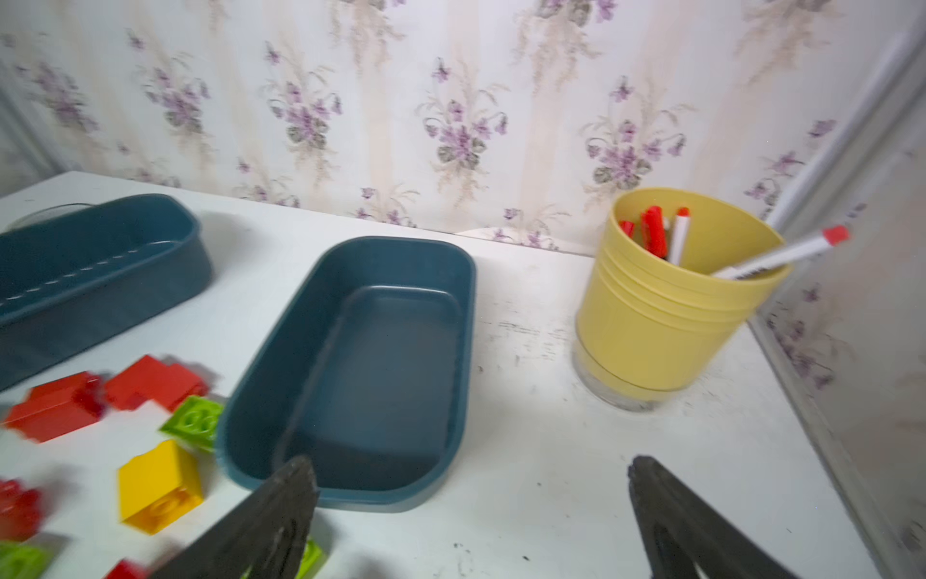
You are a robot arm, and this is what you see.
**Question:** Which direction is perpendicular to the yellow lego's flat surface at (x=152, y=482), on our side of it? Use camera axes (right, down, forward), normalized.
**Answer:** (0.02, -0.73, -0.68)

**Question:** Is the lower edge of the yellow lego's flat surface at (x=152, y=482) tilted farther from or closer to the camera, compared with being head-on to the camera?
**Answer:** Closer

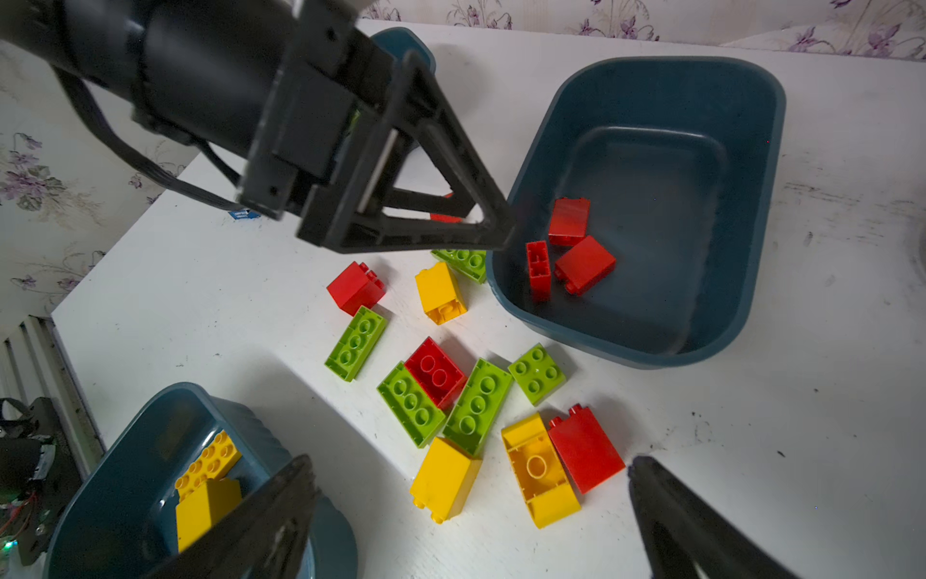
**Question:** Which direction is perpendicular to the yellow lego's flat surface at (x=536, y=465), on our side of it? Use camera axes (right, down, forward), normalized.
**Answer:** (-0.34, -0.44, -0.83)

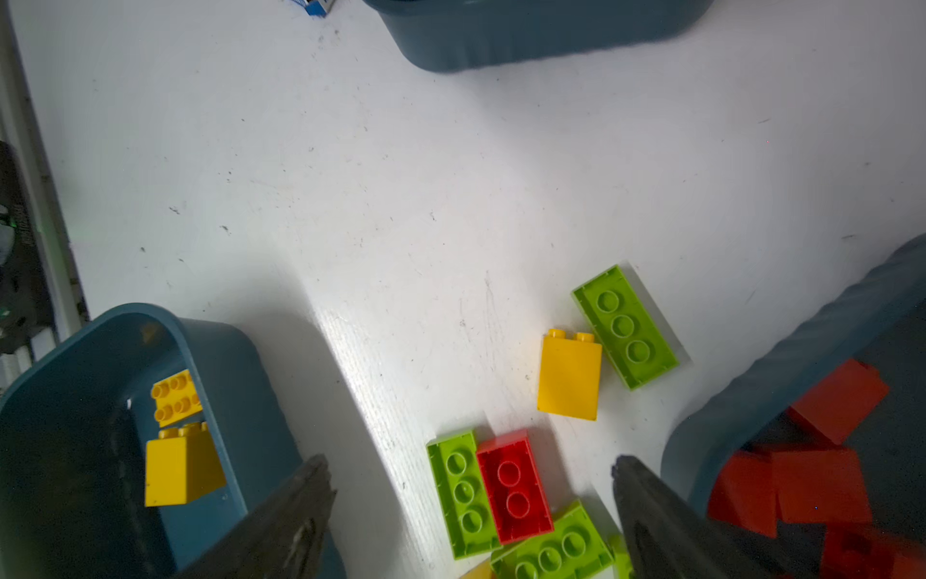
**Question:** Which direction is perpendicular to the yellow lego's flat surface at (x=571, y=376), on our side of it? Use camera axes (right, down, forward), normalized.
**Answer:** (-0.19, -0.12, -0.97)

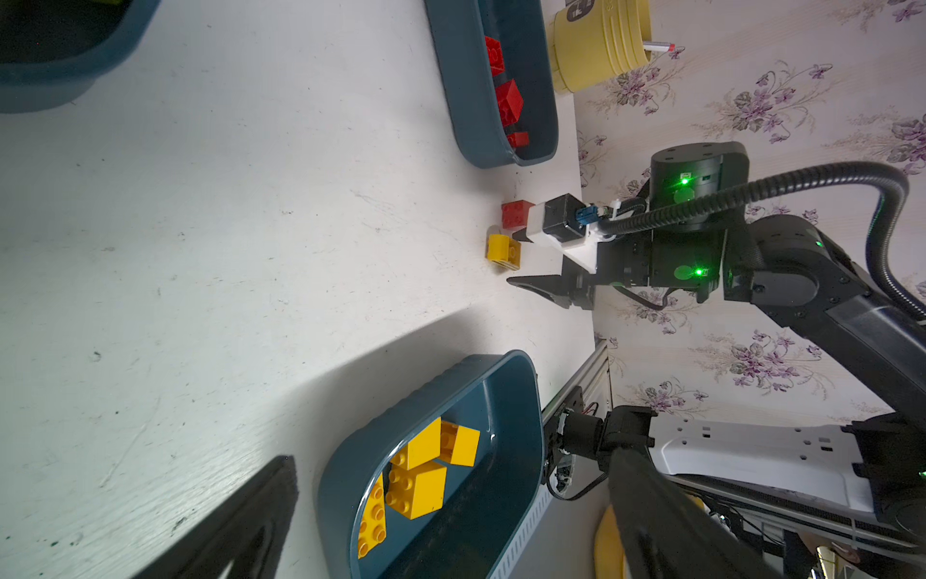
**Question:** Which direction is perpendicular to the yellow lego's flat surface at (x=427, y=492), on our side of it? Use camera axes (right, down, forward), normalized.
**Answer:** (0.77, 0.02, -0.64)

